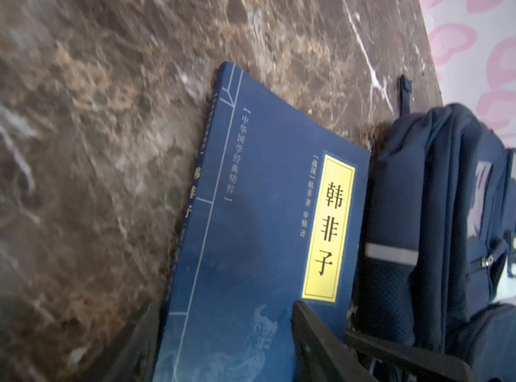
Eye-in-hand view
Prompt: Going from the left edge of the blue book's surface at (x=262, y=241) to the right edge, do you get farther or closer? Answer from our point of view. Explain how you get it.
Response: Normal (right, down, forward): x=0.60, y=-0.01, z=-0.80
Result: farther

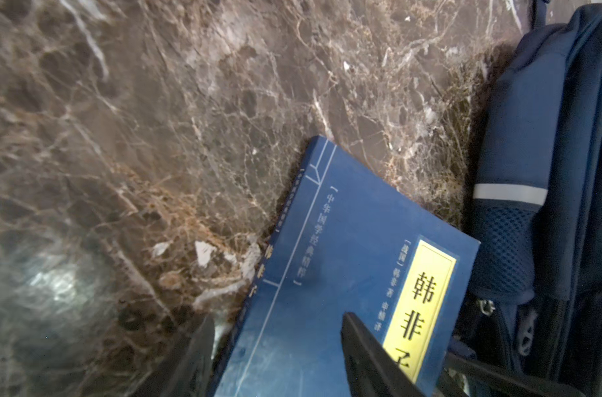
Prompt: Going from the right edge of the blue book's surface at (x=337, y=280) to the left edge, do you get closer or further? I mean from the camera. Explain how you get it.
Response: Normal (right, down, forward): x=0.44, y=0.03, z=-0.90
Result: closer

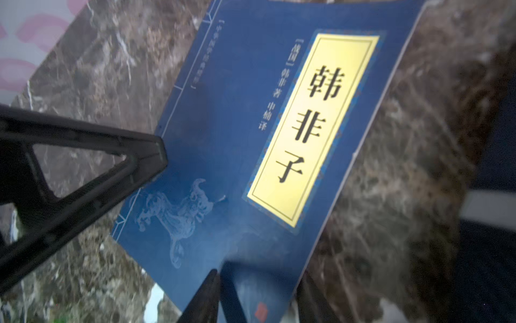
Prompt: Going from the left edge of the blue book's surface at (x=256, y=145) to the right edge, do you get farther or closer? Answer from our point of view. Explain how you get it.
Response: Normal (right, down, forward): x=-0.38, y=-0.16, z=-0.91
Result: closer

